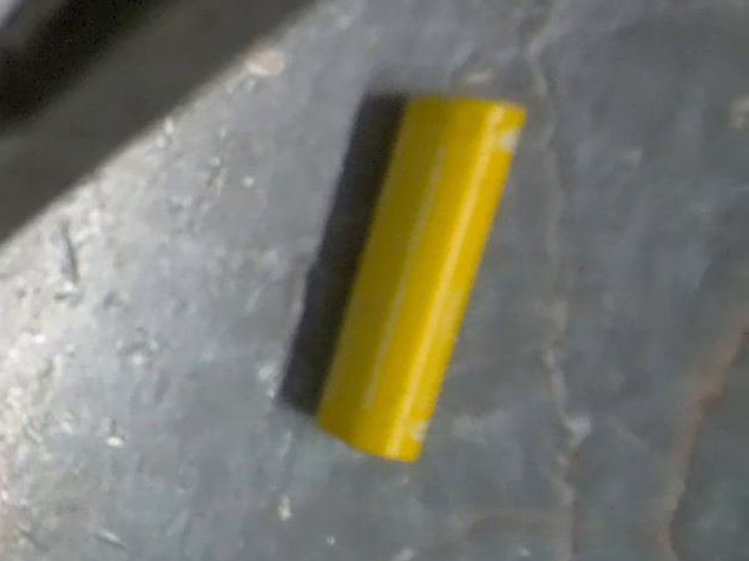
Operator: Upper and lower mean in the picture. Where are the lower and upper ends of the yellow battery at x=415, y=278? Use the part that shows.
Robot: x=363, y=451 and x=468, y=98
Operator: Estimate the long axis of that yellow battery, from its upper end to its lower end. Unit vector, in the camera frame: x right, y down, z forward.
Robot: [-0.25, 0.97, 0.07]
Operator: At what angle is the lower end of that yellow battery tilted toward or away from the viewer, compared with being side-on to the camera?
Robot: 3 degrees away
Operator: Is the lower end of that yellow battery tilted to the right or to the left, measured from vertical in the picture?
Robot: left
